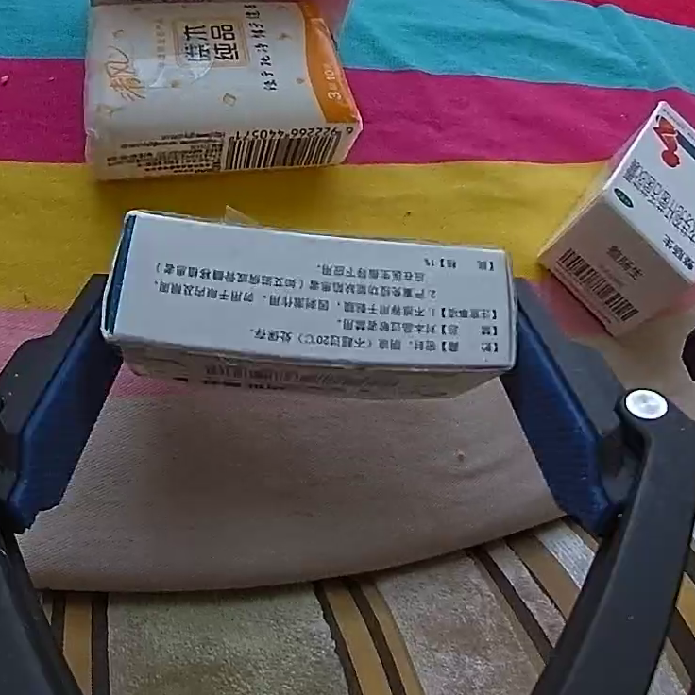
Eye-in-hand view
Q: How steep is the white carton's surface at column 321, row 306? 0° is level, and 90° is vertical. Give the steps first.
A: Normal (right, down, forward): [0.17, -0.19, -0.97]
Up: [0.29, -0.31, -0.91]
Result: 10°.
